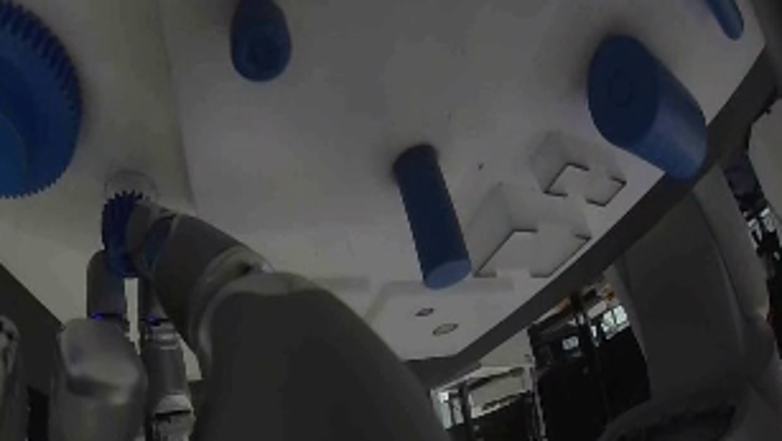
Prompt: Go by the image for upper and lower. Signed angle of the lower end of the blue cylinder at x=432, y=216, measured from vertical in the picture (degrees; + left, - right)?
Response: -17

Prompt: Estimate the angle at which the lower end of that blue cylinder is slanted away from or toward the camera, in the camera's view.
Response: Toward by 29 deg

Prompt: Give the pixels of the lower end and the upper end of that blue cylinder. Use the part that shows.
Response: x=451, y=284 and x=409, y=148

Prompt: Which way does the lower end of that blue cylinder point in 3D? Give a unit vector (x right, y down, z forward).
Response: (0.27, 0.82, -0.50)

